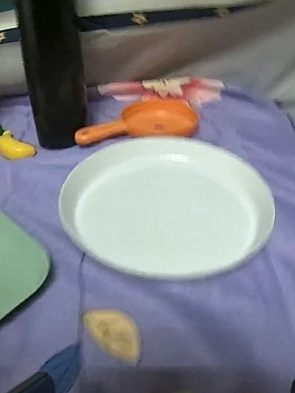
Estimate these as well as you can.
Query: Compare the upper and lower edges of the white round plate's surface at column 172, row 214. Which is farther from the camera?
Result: Upper.
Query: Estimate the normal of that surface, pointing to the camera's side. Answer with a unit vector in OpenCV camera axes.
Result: (-0.03, -0.75, -0.66)
